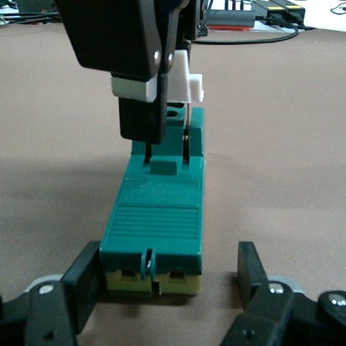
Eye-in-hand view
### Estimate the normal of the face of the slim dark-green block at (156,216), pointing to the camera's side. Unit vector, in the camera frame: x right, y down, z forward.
x=-0.04, y=-0.77, z=-0.64

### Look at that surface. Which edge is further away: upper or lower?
The upper edge.

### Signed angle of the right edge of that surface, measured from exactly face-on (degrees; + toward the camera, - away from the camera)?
6

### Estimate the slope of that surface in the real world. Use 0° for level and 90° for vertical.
3 degrees.

